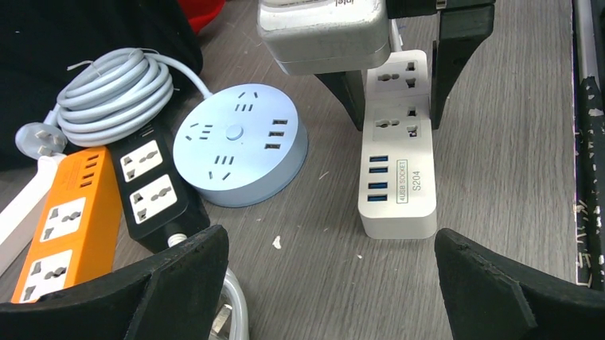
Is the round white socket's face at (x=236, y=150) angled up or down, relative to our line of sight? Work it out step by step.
Normal (right, down, forward): x=-0.26, y=-0.52, z=-0.81
Result: up
